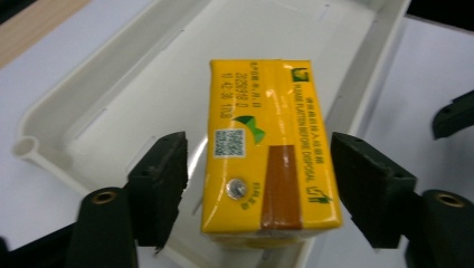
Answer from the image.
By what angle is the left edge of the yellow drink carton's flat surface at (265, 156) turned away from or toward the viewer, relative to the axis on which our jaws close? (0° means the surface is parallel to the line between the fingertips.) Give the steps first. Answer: Normal (right, down, forward): x=0.00, y=-0.47, z=-0.88
Line between the fingertips: x=1.00, y=0.01, z=0.00
Result: 0°
